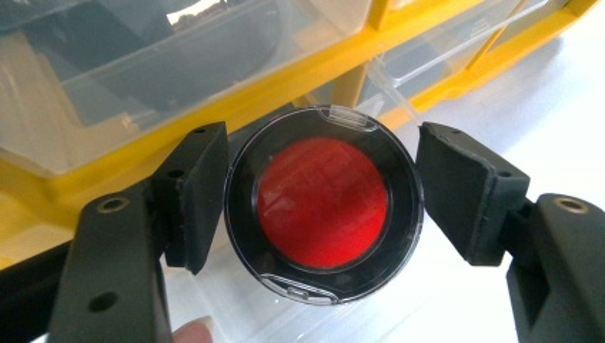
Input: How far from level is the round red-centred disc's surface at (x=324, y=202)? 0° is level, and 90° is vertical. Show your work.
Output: Normal (right, down, forward): x=0.02, y=-0.16, z=-0.99
Up: x=0.05, y=-0.38, z=-0.92
Result: 13 degrees.
